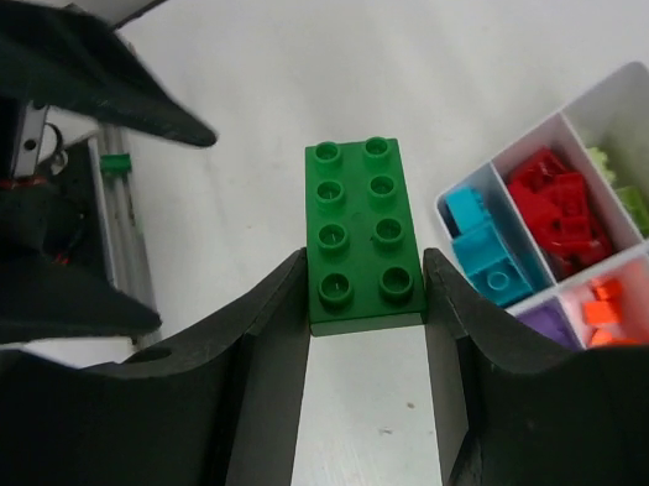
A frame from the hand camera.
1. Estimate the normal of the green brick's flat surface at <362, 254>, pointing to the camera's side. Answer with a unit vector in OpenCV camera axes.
(-0.12, -0.57, -0.82)
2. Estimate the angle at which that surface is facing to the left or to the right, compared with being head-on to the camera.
Left by 4 degrees.
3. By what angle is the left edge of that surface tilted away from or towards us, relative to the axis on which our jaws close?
0 degrees.
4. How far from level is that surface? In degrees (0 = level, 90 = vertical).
27 degrees.
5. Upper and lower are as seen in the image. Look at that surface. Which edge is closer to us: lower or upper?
Lower.
